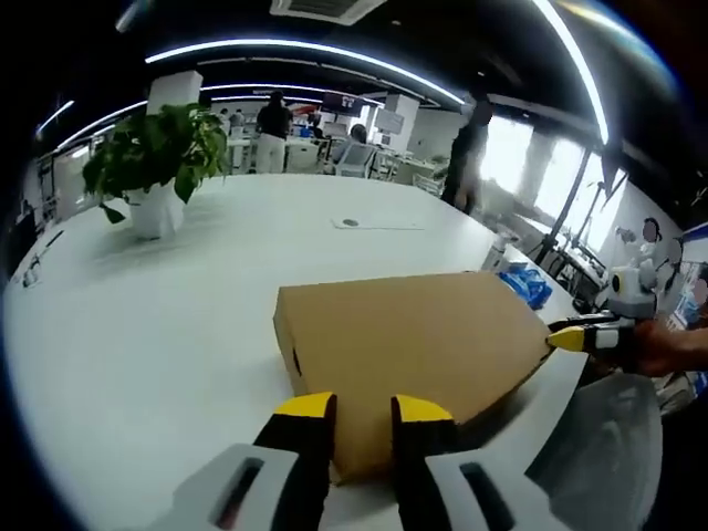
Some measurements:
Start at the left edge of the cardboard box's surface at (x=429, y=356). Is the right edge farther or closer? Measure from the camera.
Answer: Farther
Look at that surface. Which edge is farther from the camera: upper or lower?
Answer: Upper
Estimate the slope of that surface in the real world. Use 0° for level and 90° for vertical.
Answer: 2 degrees
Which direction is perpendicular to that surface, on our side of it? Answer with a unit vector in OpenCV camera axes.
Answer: [0.21, -0.81, -0.55]
